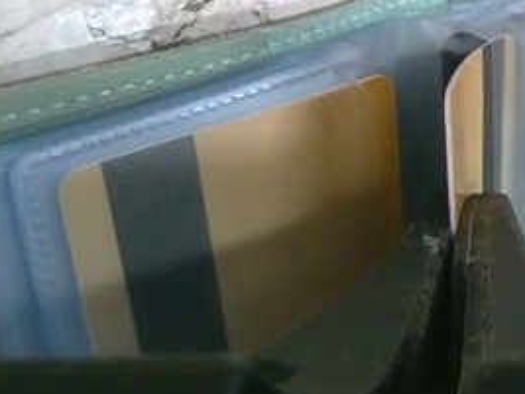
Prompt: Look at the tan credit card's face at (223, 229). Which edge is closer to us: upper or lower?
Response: upper

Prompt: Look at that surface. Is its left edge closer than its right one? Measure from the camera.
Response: yep

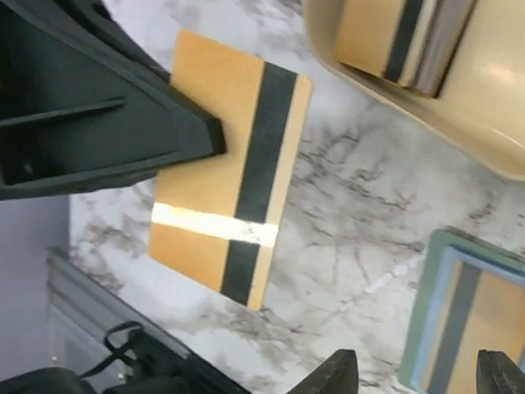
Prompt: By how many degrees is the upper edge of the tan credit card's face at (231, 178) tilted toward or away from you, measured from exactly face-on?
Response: toward by 5°

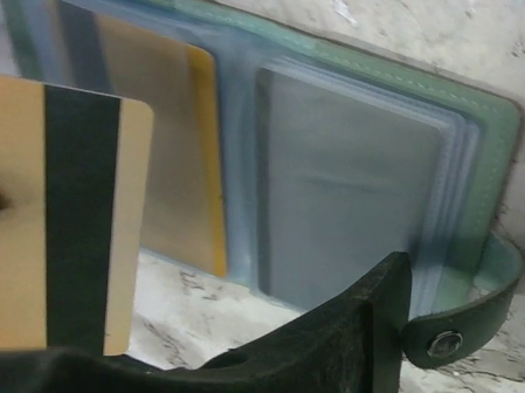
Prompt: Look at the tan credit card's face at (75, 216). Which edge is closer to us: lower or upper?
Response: upper

